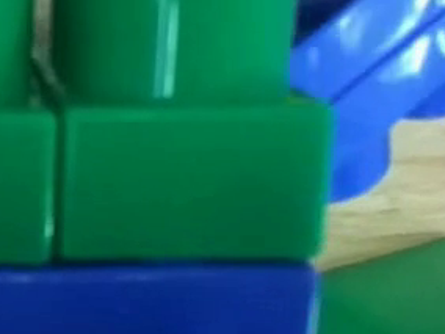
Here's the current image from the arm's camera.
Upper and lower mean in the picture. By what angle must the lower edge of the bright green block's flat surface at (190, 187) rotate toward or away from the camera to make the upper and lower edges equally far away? Turn it toward the camera by 11 deg.
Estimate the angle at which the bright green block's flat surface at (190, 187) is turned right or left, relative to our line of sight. Right by 12 deg.
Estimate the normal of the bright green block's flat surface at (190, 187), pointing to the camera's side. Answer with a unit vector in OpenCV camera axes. x=0.23, y=0.17, z=-0.96
